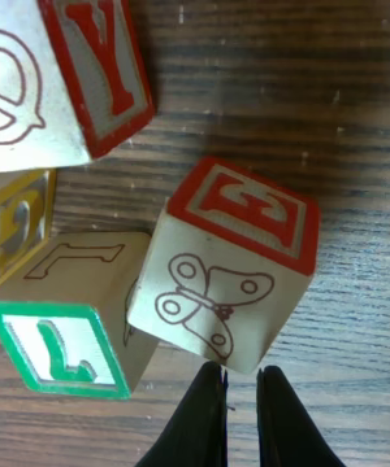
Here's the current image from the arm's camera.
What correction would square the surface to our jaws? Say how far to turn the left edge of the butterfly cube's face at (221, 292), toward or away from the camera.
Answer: Turn it toward the camera by 6 deg
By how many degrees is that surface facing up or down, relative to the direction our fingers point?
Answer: Up by 2 deg
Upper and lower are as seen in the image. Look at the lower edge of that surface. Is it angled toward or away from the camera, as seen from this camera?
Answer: Away from the camera
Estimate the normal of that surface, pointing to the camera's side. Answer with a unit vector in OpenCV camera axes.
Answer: x=-0.23, y=0.39, z=-0.89
